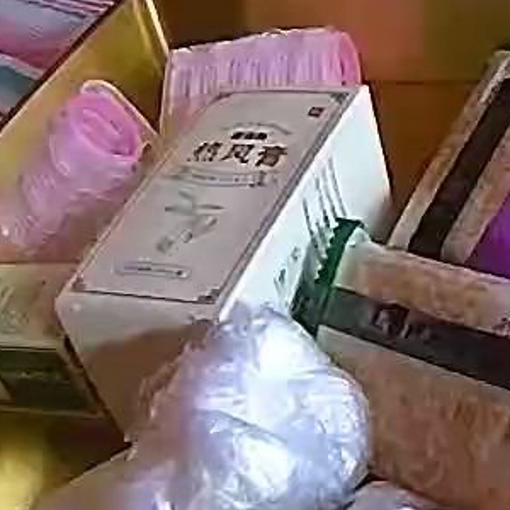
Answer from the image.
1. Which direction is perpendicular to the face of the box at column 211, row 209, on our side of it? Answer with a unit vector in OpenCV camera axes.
(-0.28, -0.76, -0.59)
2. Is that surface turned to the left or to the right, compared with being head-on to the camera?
Left.
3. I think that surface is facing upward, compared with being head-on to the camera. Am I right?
Yes.
